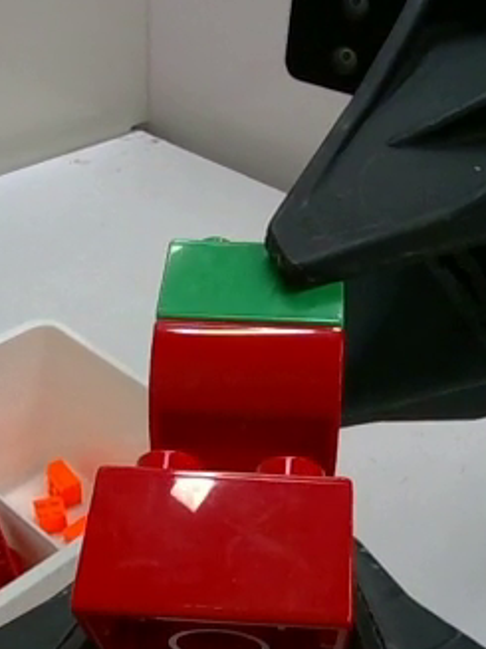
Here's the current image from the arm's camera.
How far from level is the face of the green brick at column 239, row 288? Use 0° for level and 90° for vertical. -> 15°
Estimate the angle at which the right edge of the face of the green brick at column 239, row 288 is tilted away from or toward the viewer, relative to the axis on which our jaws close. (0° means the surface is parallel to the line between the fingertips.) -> 1° toward
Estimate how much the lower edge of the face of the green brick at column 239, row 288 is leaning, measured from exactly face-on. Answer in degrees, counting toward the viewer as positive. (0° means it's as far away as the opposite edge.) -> 47
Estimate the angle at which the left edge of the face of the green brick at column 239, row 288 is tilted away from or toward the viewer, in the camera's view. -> 5° away
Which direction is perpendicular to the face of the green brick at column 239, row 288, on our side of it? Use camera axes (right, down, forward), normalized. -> (-0.06, -0.70, -0.71)
